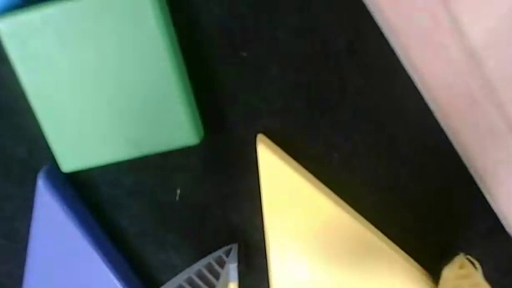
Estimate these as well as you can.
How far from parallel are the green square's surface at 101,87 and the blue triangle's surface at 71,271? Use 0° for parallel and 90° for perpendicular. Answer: 3°
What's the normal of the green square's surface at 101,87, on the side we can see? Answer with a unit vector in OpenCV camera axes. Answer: (0.00, 0.28, -0.96)
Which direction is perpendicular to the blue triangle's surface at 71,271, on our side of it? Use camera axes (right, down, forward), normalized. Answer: (-0.05, 0.29, -0.96)
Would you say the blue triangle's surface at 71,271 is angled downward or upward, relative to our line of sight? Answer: downward
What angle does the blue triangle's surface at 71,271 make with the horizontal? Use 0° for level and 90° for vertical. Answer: 3°
